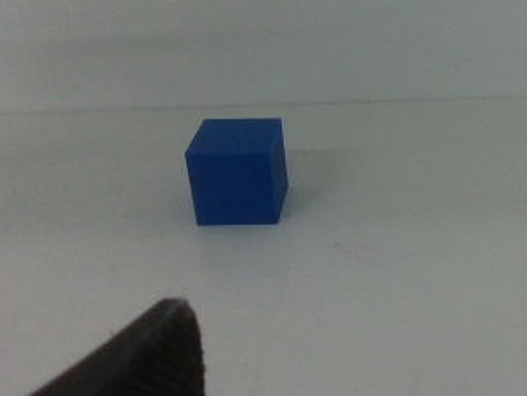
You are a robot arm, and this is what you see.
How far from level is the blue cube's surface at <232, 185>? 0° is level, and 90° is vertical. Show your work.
Normal (right, down, forward): (-0.16, 0.52, -0.84)
Up: (-0.11, -0.88, -0.47)
Result: 87 deg
